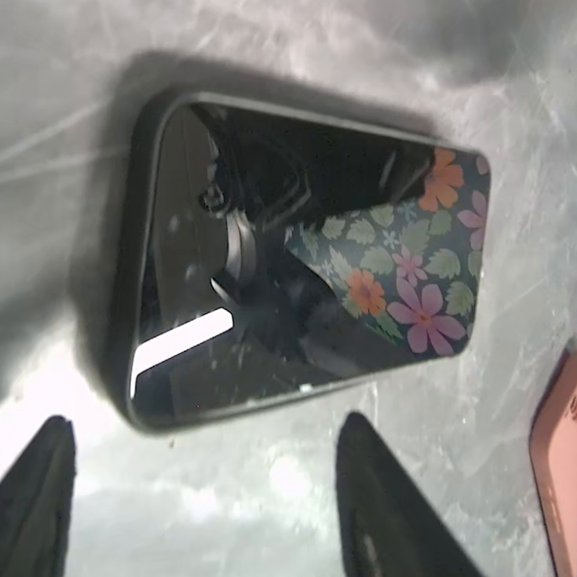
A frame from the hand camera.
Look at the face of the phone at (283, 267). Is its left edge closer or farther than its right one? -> closer
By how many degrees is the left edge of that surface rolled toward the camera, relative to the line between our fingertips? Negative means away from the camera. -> 35
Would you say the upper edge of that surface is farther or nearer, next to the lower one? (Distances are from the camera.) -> nearer
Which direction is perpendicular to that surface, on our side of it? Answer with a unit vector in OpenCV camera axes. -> [0.69, 0.21, -0.69]
